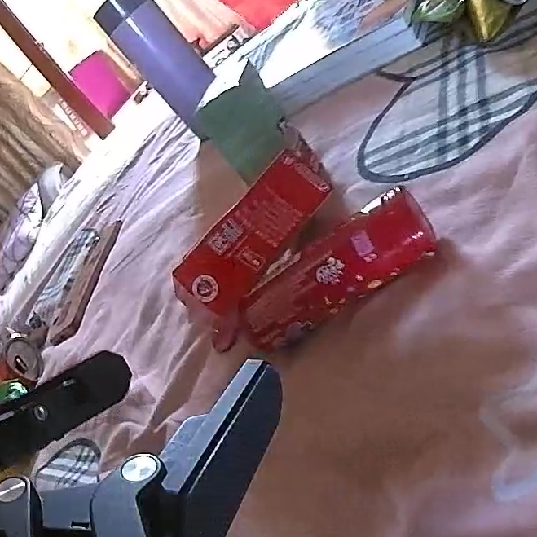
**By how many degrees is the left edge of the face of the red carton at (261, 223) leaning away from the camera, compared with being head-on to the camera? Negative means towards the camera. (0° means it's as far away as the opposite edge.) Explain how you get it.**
Normal (right, down, forward): (0.06, -0.16, -0.98)
Result: -3

